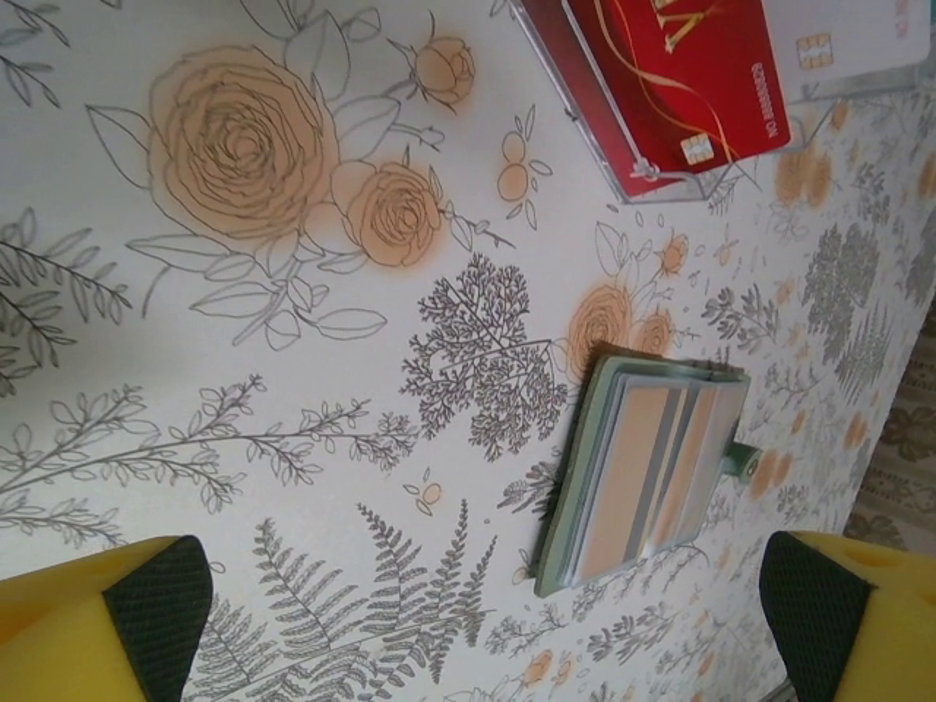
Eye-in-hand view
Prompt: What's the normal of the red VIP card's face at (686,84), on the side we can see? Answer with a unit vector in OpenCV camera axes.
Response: (-0.15, 0.85, -0.50)

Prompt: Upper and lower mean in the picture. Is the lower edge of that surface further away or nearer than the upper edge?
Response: further away

